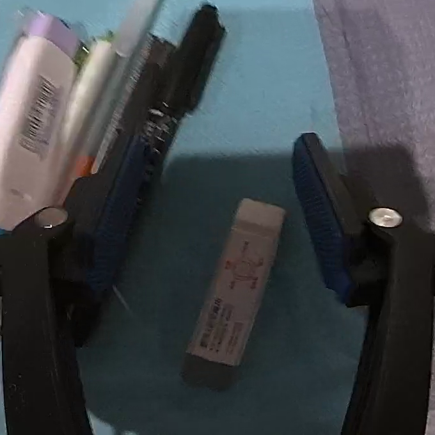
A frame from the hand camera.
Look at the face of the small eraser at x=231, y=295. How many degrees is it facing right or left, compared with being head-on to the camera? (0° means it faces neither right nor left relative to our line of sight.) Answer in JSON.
{"direction": "left", "degrees": 3}
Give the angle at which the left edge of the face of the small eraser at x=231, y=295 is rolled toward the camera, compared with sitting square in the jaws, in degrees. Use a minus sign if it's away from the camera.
-6
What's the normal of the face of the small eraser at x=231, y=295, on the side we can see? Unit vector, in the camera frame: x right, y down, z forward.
x=-0.09, y=-0.10, z=-0.99
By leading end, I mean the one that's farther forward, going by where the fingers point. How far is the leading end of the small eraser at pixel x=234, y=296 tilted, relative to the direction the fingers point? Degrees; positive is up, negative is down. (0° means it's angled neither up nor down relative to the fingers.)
46
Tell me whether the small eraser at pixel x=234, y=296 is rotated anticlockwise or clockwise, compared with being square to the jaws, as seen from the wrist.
Clockwise.
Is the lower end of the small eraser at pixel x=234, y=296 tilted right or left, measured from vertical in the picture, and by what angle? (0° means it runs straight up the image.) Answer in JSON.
{"direction": "left", "degrees": 19}
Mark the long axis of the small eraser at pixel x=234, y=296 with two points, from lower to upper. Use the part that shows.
x=201, y=387 and x=263, y=203
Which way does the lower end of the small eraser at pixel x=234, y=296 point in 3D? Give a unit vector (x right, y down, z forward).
x=-0.29, y=0.95, z=-0.07
